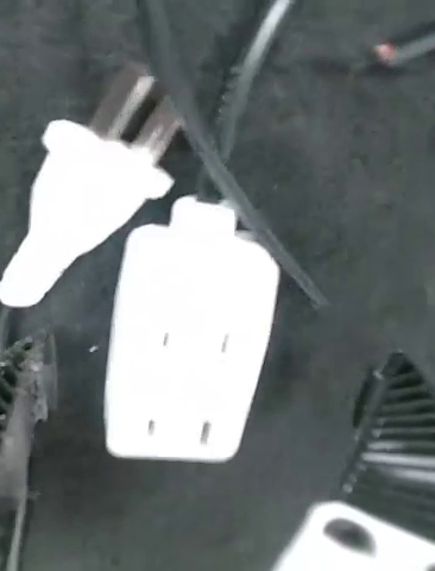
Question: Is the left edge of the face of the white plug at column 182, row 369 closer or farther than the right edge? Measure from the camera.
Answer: Closer

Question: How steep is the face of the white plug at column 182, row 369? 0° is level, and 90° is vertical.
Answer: 10°

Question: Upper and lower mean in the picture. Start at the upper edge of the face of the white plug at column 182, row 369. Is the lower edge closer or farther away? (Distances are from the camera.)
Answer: Farther away

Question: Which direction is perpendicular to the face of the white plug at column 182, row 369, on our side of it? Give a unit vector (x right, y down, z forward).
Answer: (0.26, 0.31, -0.92)

